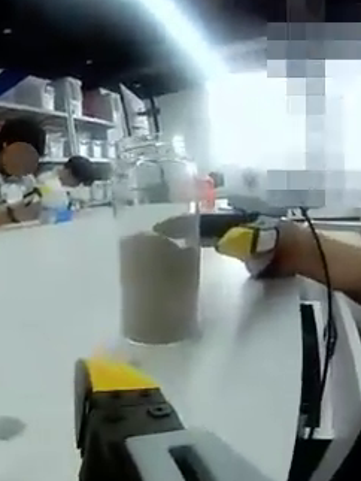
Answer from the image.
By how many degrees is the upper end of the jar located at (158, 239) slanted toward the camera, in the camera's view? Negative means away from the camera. 9
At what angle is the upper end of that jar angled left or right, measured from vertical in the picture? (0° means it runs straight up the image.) Left by 2 degrees.
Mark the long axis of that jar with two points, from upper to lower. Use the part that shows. (149, 134) and (157, 344)
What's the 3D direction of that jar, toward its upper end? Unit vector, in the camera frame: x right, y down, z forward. (-0.03, -0.99, -0.14)
